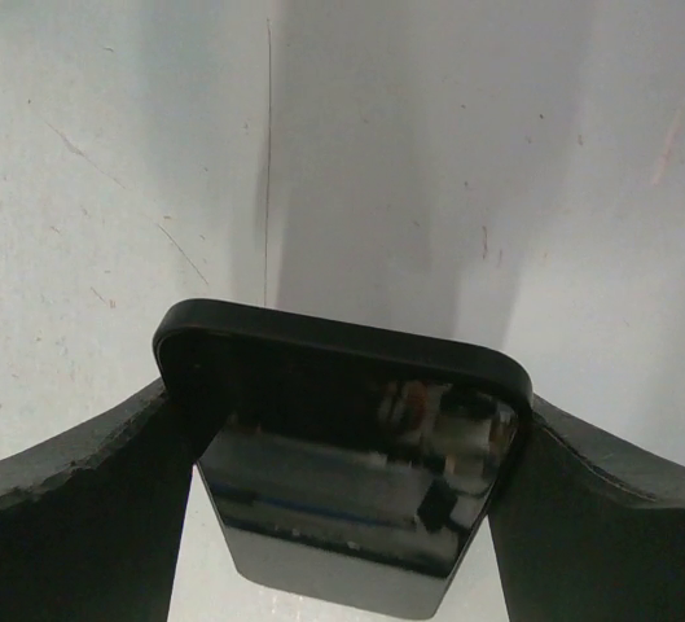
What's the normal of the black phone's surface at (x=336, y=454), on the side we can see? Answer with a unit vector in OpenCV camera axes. x=-0.17, y=0.63, z=-0.75
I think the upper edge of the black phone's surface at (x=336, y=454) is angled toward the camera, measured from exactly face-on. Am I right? yes
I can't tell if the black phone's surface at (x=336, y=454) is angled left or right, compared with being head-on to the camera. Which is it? left
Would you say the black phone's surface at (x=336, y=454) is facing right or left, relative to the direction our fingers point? left
